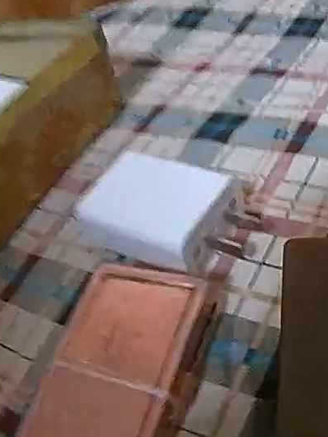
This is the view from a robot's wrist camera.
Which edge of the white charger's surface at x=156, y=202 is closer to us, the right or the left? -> the right edge
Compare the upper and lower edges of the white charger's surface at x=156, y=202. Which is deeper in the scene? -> the upper edge
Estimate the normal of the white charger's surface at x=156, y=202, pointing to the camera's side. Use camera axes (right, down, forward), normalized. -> [-0.29, -0.66, -0.69]
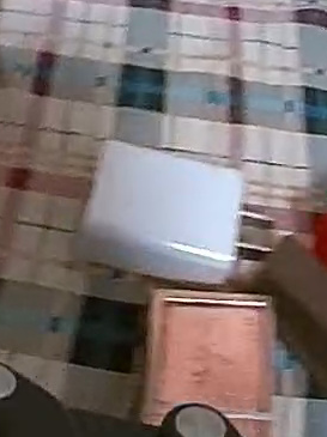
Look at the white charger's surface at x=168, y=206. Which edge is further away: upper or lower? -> the upper edge
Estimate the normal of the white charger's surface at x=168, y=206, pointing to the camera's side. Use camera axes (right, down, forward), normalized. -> [0.22, -0.51, -0.83]
